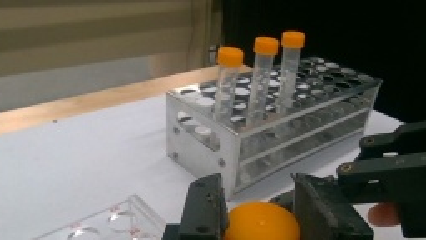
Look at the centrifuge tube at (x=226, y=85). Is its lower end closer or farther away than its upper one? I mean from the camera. Farther away.
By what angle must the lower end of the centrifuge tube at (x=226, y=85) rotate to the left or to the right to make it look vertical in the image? Turn it right by 8 degrees.
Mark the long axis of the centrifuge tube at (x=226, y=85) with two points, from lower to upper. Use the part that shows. (x=221, y=121) and (x=231, y=47)
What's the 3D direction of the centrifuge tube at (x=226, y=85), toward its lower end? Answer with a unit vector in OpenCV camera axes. [-0.12, 0.88, 0.46]
